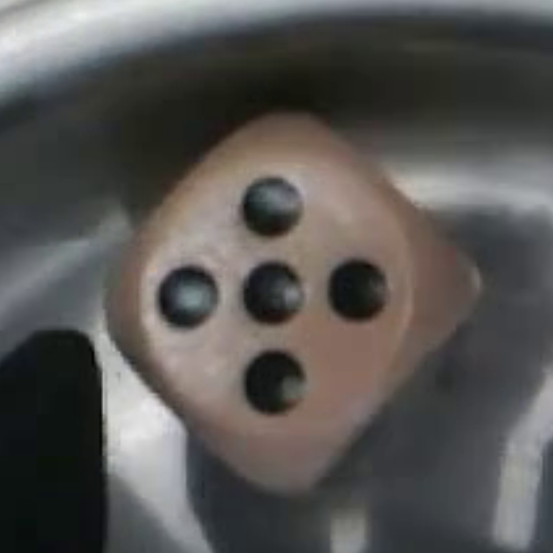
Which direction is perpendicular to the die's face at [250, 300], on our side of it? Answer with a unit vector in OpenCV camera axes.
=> x=-0.13, y=0.07, z=-0.99
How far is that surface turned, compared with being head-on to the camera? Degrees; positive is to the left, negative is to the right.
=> 8
